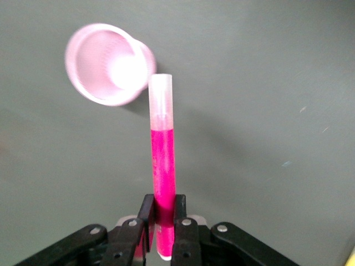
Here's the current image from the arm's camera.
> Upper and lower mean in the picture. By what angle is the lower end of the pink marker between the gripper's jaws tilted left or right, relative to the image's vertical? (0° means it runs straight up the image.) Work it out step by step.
Ends: lower 167,260; upper 159,73
Result: 3 degrees right
